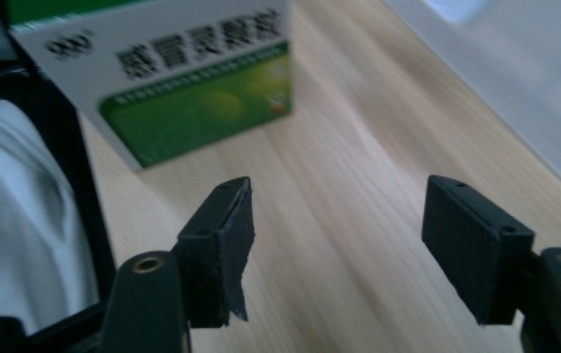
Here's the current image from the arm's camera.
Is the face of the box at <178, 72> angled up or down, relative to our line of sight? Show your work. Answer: Normal (right, down, forward): (0.41, 0.73, -0.54)
Result: Down.
